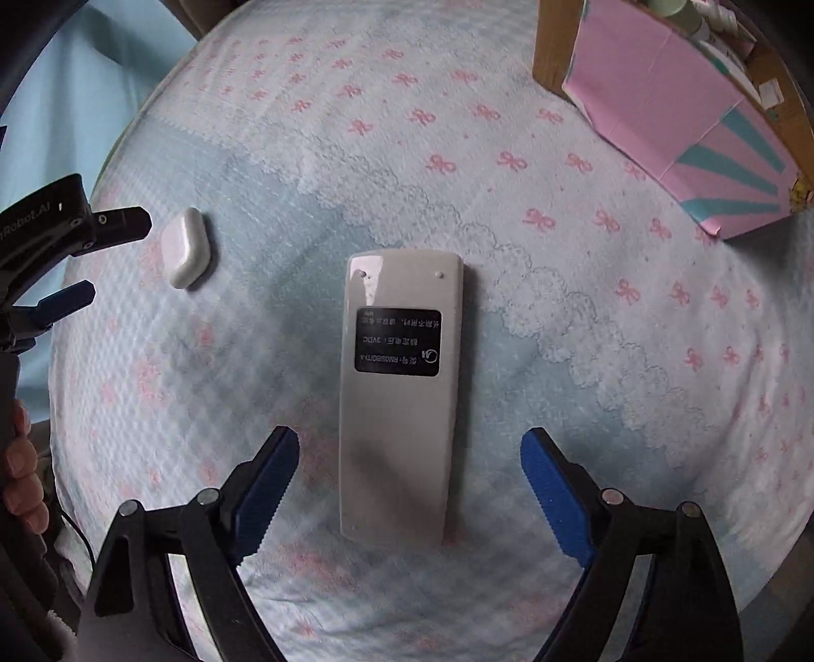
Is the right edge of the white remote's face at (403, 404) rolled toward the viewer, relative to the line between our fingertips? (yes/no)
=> yes
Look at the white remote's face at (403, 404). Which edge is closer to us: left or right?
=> the right edge
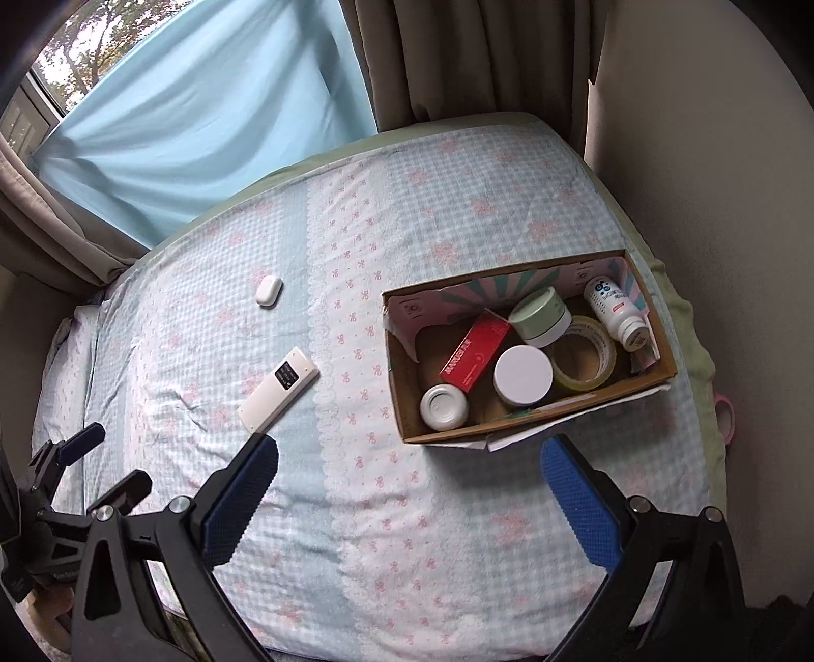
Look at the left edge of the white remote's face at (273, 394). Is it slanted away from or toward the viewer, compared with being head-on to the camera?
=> away from the viewer
